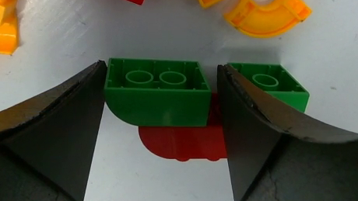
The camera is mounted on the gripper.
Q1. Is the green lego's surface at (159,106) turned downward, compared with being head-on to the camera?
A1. yes

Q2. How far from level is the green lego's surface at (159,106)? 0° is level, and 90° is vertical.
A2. 2 deg

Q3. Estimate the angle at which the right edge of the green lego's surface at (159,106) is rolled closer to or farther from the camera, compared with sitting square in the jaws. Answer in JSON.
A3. {"direction": "farther", "degrees": 6}

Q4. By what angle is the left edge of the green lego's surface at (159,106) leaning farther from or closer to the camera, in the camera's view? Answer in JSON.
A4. {"direction": "closer", "degrees": 3}

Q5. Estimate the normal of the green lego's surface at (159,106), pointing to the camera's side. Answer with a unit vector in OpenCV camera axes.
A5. [0.10, 0.53, -0.84]

